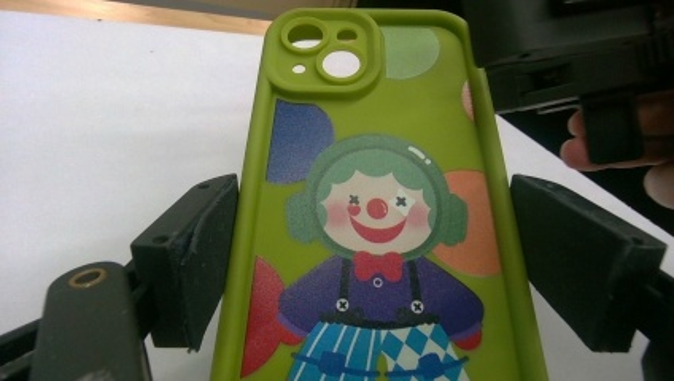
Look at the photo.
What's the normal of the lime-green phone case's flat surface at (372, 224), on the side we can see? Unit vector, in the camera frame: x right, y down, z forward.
x=0.00, y=-0.42, z=-0.91
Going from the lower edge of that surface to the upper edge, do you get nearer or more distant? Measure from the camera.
More distant.
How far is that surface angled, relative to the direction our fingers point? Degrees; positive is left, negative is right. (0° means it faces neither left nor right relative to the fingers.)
0
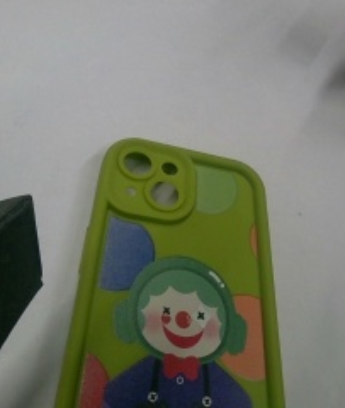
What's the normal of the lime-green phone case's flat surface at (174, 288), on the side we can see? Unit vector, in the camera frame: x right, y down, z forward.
x=0.26, y=-0.51, z=-0.82
